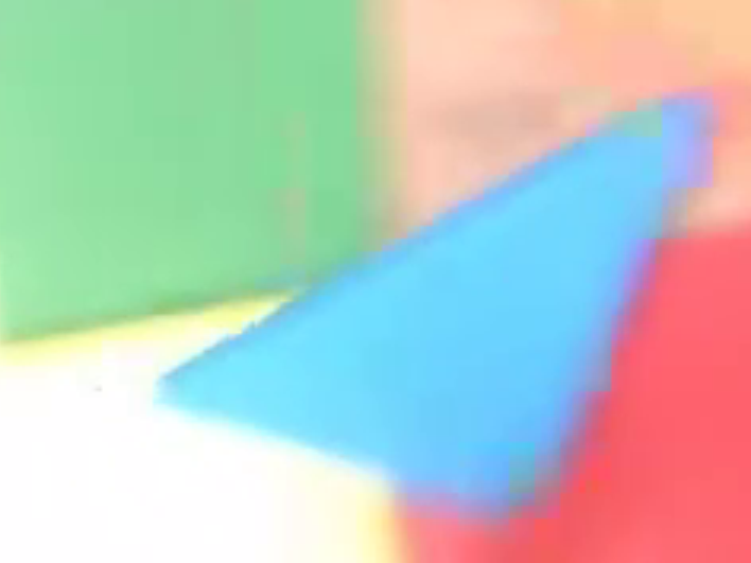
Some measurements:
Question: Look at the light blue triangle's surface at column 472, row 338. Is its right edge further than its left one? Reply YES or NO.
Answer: YES

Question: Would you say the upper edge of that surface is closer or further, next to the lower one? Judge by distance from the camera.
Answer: Closer.

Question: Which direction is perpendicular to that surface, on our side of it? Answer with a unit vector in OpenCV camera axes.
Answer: x=0.11, y=0.21, z=-0.97

